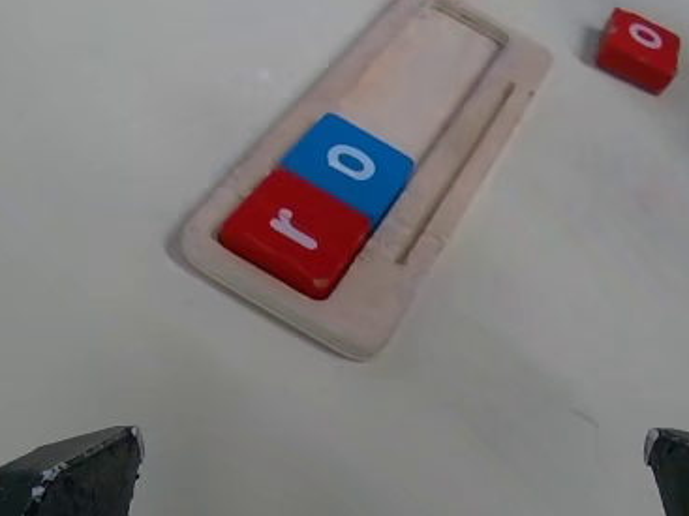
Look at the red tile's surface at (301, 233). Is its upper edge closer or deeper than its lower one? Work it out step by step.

Normal (right, down, forward): (0.31, -0.64, -0.70)
Result: deeper

